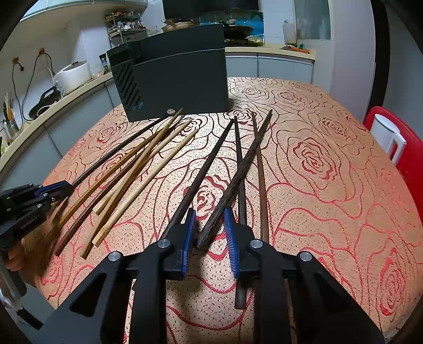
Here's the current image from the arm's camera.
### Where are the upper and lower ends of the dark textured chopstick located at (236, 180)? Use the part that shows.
(272, 110) and (196, 248)

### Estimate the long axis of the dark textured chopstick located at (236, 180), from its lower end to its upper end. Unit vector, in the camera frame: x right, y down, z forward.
x=0.47, y=-0.64, z=0.61

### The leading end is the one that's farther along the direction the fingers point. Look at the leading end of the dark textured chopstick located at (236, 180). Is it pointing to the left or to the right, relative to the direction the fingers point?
right

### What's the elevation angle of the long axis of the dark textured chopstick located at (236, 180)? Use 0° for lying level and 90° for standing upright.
1 degree

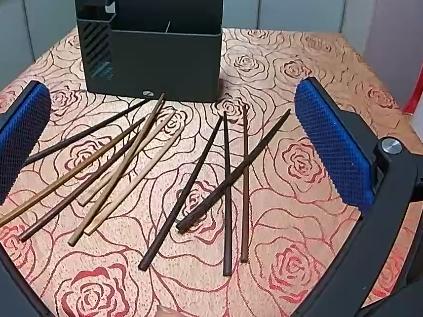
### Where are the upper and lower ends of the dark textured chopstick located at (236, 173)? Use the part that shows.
(289, 110) and (178, 230)

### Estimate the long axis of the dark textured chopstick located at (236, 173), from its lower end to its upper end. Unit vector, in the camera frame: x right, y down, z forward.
x=0.57, y=-0.55, z=0.61

